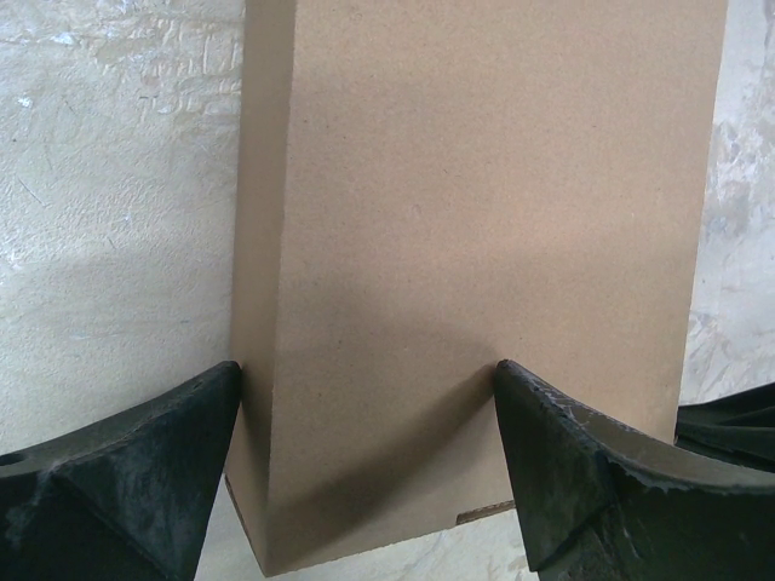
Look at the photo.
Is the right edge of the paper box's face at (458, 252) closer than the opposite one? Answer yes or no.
no
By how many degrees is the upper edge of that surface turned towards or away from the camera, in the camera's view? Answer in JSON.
{"direction": "towards", "degrees": 4}
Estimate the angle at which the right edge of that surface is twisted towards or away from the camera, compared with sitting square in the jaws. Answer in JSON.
{"direction": "away", "degrees": 27}
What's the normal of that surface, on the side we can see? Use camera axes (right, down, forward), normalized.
(0.46, 0.12, -0.88)
